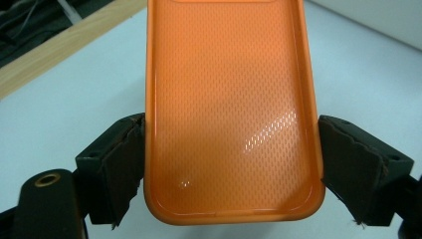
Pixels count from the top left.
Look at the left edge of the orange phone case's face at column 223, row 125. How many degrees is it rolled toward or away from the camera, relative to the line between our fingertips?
toward by 1 deg
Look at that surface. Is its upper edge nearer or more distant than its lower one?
more distant
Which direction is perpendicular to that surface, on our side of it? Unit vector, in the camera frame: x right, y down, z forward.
(0.01, -0.17, -0.98)
